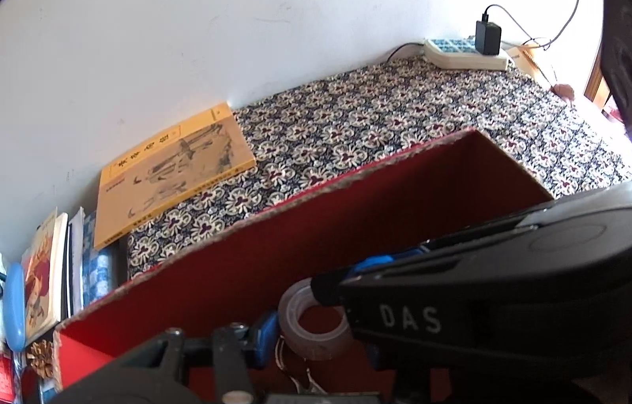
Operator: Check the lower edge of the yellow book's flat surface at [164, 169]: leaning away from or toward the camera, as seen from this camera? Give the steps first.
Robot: Normal (right, down, forward): [-0.13, -0.61, -0.78]
Result: Toward.
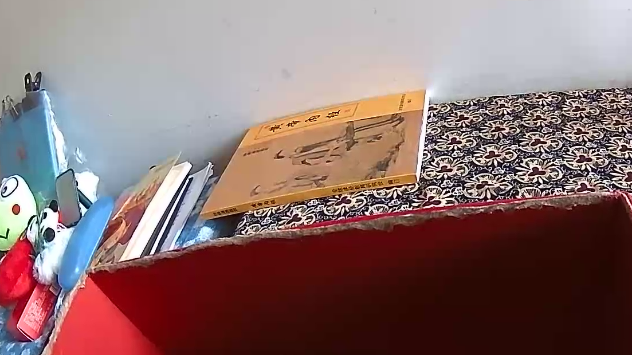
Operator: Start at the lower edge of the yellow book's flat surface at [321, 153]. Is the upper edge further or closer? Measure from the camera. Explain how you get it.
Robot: Normal (right, down, forward): [-0.37, -0.76, -0.53]
Result: Further.
